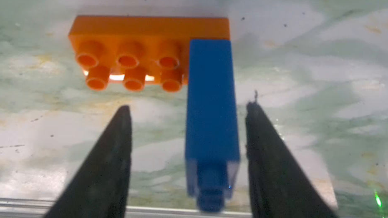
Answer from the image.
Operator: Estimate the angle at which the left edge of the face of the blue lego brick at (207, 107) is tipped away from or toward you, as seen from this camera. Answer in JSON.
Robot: {"direction": "toward", "degrees": 4}
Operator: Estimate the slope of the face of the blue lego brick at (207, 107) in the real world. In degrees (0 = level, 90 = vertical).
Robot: 87 degrees
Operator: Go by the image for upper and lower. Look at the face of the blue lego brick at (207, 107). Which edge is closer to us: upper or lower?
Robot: the lower edge
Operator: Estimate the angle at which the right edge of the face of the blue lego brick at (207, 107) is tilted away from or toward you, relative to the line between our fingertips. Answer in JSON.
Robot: {"direction": "toward", "degrees": 1}
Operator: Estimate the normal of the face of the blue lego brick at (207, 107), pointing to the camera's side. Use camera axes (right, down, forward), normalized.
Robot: (0.03, -0.40, -0.92)
